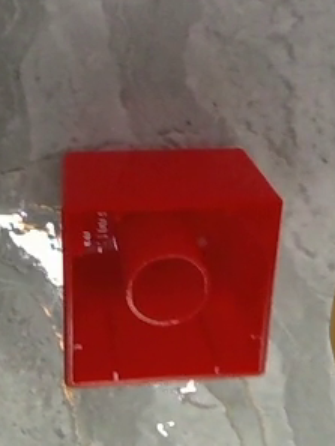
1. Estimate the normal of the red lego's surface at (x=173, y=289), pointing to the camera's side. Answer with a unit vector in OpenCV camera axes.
(0.19, 0.46, -0.87)
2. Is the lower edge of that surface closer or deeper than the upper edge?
Deeper
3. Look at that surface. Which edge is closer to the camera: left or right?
The left edge
